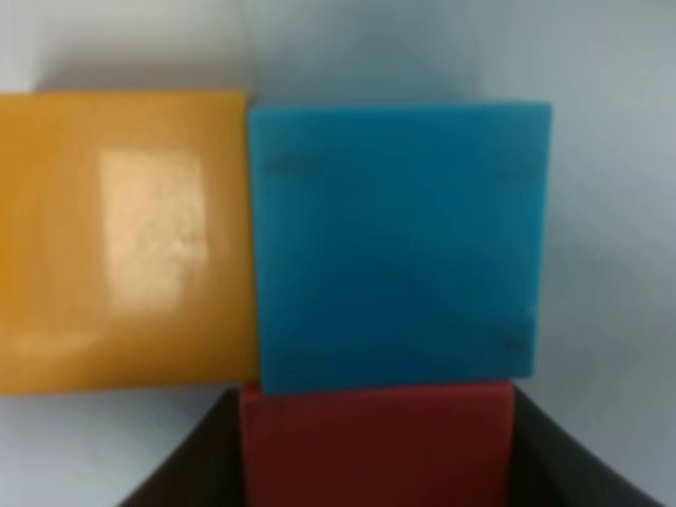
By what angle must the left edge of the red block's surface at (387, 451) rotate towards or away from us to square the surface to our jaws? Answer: turn it 3° away from us
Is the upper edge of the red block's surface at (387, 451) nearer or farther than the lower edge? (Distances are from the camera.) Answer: nearer
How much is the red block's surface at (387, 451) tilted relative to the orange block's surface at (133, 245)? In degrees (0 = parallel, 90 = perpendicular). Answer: 4°
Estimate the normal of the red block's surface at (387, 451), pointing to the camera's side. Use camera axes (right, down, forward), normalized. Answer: [0.07, 0.27, -0.96]
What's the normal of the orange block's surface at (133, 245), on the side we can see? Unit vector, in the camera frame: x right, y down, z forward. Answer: [0.05, 0.20, -0.98]
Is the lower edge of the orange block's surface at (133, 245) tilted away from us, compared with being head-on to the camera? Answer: yes
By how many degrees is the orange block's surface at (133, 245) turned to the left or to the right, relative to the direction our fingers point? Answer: 2° right
